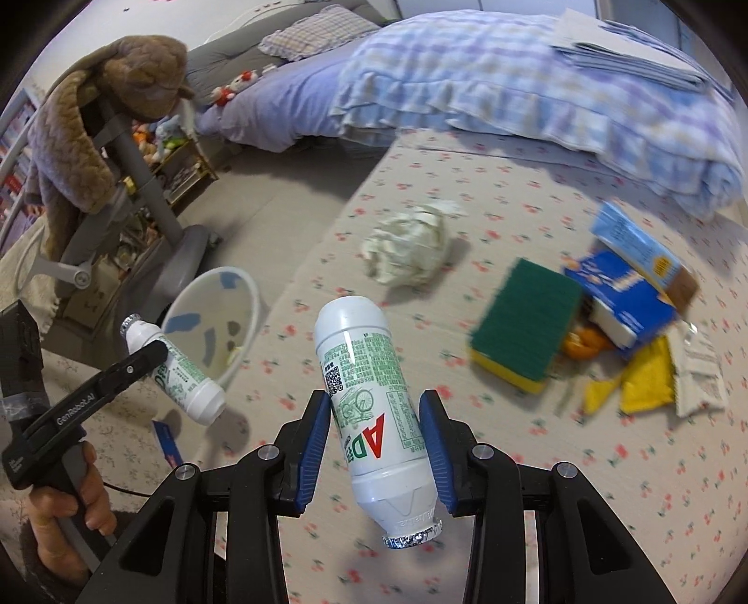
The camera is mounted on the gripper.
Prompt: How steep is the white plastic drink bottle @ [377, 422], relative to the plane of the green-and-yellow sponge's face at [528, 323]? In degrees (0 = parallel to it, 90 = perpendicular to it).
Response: 8°

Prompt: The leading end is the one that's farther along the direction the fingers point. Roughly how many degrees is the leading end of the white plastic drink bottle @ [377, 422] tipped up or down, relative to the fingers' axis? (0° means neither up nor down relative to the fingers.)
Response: 48° up

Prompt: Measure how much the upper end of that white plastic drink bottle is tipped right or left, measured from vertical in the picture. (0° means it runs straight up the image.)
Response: 18° left

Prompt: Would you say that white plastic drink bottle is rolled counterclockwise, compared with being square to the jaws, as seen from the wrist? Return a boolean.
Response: true

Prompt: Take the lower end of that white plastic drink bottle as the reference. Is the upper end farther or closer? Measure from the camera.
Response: farther

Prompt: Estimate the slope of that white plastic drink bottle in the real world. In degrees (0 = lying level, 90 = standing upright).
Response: 4°

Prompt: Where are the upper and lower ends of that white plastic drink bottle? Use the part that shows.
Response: [340, 298] and [418, 544]

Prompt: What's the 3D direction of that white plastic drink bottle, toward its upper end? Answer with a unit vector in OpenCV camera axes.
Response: (-0.29, -0.81, 0.51)

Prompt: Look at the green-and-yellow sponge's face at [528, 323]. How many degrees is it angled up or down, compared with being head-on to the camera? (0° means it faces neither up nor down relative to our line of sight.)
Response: 28° up

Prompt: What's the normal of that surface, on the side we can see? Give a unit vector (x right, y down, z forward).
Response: (-0.36, -0.53, -0.77)

